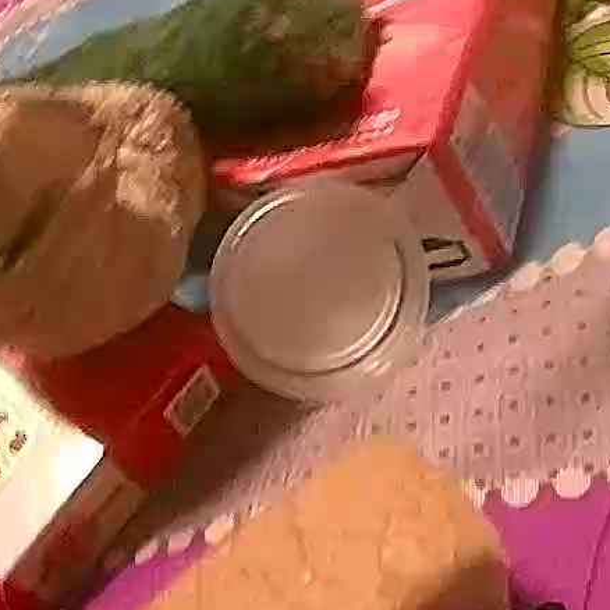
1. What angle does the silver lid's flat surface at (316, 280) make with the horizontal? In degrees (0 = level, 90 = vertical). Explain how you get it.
Normal (right, down, forward): x=0.10, y=0.18, z=-0.98
Up: x=-0.43, y=-0.60, z=-0.67
Result: 60°
